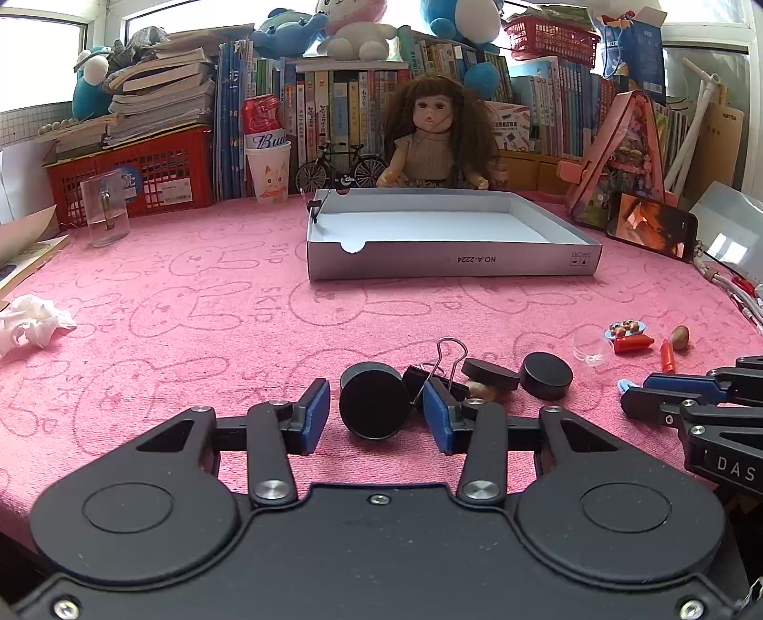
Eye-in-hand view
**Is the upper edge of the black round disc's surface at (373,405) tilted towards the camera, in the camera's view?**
Yes

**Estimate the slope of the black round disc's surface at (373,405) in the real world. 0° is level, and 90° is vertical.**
67 degrees

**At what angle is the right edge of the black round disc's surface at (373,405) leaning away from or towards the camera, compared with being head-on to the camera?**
3 degrees away

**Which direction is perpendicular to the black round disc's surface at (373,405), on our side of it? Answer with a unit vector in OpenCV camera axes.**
x=0.07, y=0.15, z=-0.99

